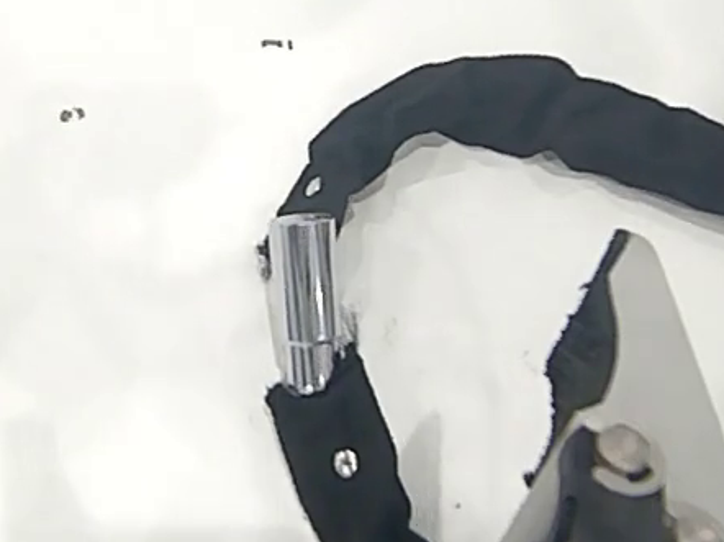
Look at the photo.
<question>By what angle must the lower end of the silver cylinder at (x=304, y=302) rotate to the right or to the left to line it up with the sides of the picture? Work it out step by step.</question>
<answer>Ends: lower (x=310, y=393); upper (x=297, y=213)
Result: Turn it left by 4°</answer>
